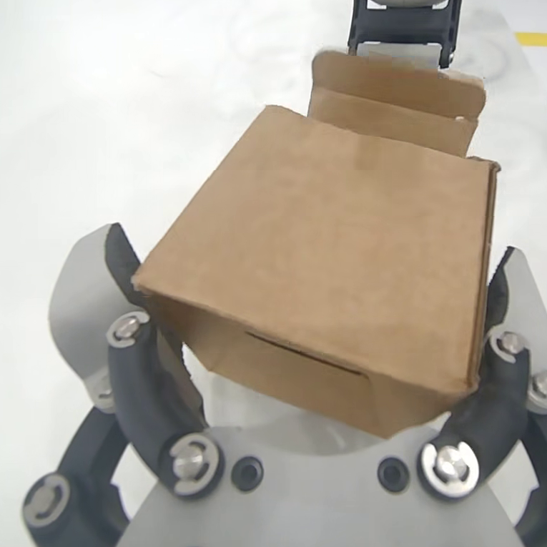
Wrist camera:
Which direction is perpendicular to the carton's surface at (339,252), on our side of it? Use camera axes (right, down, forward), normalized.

[-0.09, -0.46, -0.89]

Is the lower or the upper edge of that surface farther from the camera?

The upper edge.

